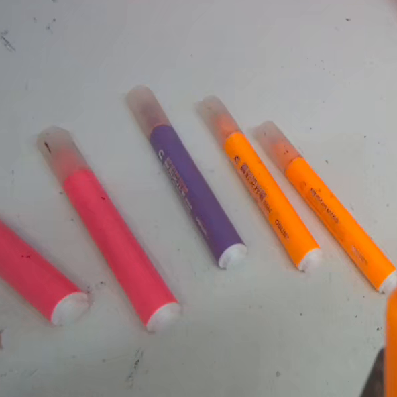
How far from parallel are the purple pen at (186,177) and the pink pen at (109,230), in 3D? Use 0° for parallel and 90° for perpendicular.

5°

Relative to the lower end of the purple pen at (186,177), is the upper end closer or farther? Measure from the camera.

Farther

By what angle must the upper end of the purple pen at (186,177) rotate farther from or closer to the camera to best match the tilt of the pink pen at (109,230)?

Turn it closer to the camera by 2°

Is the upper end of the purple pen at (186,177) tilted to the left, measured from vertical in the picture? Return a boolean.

True

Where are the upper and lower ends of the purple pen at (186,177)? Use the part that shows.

(134,87) and (236,262)

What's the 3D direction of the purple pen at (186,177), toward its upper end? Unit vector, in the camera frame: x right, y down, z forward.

[-0.41, -0.70, 0.59]

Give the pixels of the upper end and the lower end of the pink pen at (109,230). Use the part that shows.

(46,129) and (168,325)

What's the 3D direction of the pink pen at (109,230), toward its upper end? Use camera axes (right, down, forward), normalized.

[-0.49, -0.67, 0.55]

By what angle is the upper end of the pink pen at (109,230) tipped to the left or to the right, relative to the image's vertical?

To the left by 32°

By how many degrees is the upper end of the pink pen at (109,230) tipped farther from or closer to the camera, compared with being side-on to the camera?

Farther from the camera by 37°

